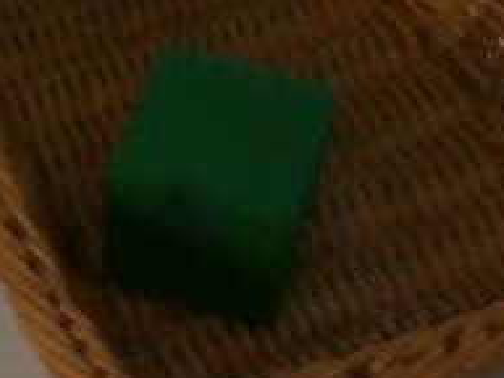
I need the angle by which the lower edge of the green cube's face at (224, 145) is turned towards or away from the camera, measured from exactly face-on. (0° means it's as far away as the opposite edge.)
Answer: 38° towards the camera
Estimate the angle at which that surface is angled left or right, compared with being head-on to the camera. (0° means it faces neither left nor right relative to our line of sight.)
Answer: 6° right
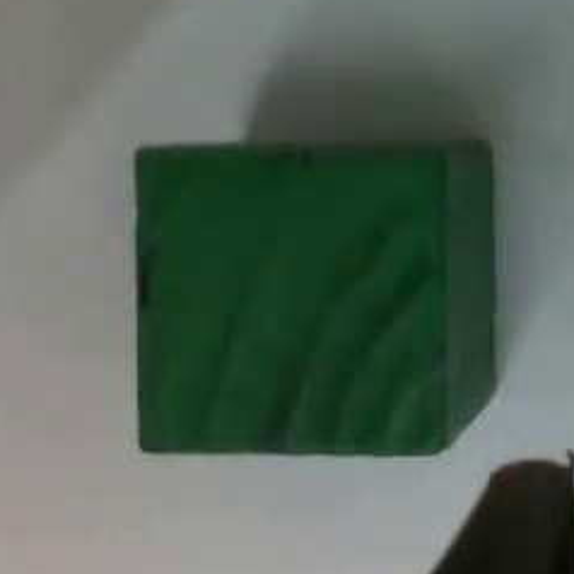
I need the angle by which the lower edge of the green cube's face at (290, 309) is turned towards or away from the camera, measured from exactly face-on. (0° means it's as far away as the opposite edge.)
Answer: 6° away from the camera
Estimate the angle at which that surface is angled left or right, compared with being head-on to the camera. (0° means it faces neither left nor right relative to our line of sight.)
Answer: 16° left
